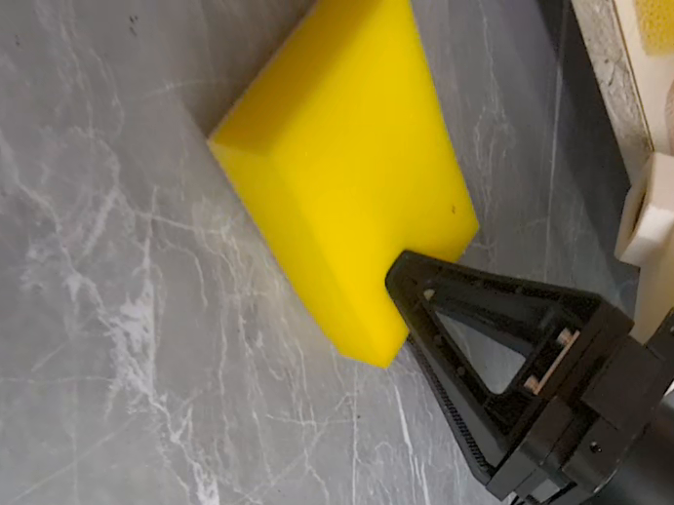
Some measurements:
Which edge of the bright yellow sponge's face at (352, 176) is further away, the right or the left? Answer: The right edge.
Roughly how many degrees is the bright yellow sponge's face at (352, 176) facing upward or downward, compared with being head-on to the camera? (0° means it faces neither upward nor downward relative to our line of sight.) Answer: Downward by 1°.
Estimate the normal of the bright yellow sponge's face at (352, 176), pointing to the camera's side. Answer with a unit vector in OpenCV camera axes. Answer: [0.66, 0.07, -0.75]
